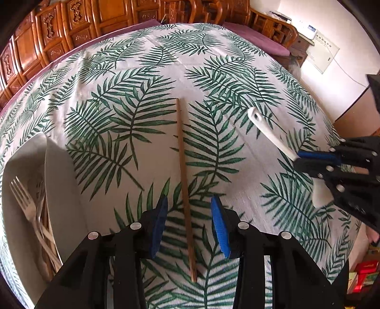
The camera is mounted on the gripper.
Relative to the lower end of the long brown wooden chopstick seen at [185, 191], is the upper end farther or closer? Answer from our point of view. Farther.
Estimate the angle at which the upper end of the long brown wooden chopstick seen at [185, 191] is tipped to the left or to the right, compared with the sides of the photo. 5 degrees left.
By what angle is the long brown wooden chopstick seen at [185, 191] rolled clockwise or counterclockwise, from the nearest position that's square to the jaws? 7 degrees CCW.
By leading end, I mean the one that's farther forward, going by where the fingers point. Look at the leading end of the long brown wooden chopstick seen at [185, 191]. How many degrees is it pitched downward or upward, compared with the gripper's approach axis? 53 degrees up.
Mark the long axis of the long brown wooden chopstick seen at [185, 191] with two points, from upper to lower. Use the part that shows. [177, 98] and [194, 282]
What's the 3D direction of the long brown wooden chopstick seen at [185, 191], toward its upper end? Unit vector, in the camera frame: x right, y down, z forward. (-0.10, -0.90, 0.42)
